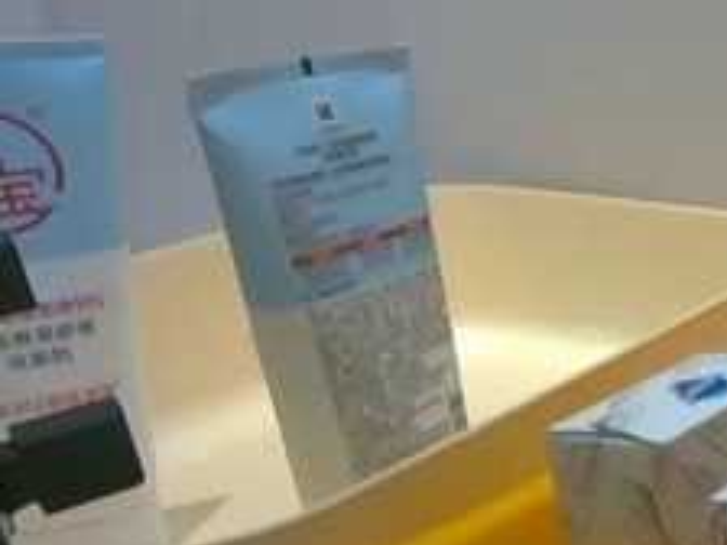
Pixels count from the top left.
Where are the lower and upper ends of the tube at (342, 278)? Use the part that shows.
(386, 491) and (297, 53)
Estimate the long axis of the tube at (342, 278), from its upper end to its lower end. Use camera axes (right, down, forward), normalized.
x=0.16, y=0.98, z=0.09
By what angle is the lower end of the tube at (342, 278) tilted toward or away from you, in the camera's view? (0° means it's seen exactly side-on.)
5 degrees away
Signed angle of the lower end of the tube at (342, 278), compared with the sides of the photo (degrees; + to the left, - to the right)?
-12
